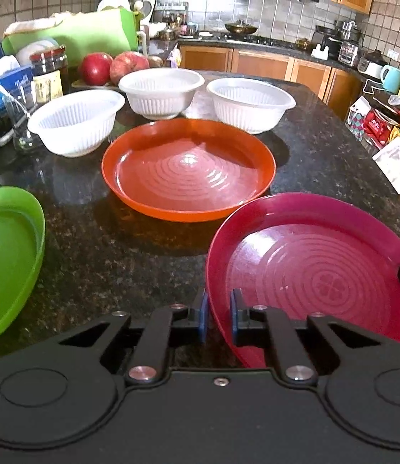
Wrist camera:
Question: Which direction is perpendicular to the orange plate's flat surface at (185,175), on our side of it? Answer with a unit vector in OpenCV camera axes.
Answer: (0.04, -0.64, -0.77)

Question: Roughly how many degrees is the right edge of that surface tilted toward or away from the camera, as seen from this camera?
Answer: away by 1 degree

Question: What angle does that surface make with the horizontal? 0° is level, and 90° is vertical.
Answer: 2 degrees

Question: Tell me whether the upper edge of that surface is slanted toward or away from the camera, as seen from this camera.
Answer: away

